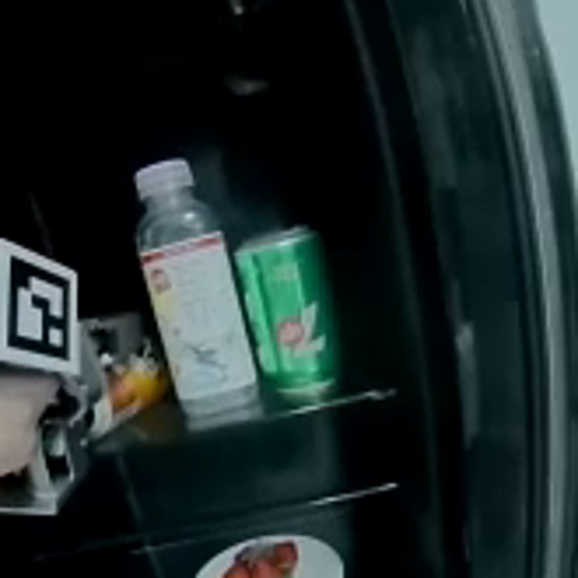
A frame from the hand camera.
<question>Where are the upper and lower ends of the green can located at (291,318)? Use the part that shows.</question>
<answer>(271,234) and (308,401)</answer>
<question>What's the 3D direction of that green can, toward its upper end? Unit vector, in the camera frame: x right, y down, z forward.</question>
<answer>(-0.22, -0.98, -0.01)</answer>
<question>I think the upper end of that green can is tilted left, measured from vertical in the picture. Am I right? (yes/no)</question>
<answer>yes</answer>
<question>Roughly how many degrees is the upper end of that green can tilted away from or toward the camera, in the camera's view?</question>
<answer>toward by 4 degrees</answer>
